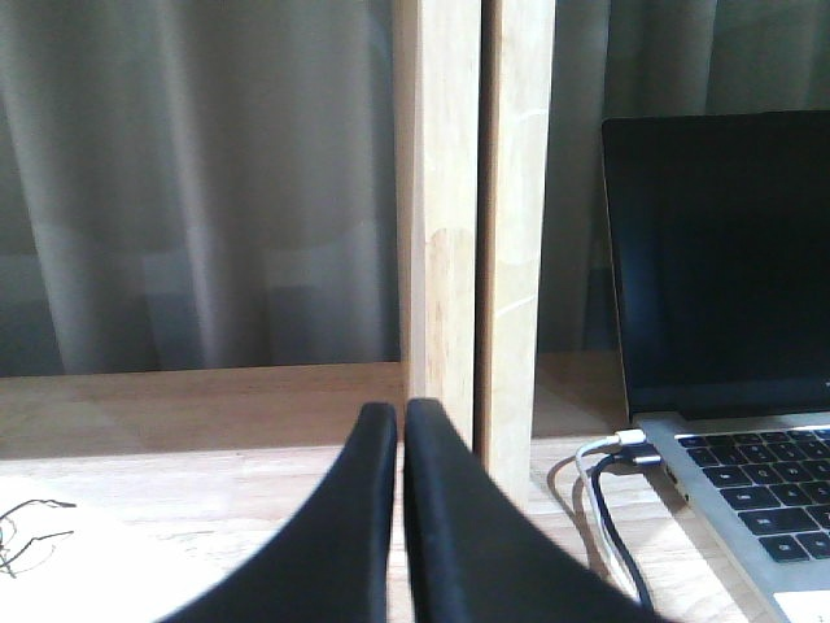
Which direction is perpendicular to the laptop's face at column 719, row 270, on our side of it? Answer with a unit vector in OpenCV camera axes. (0.06, -0.06, -1.00)
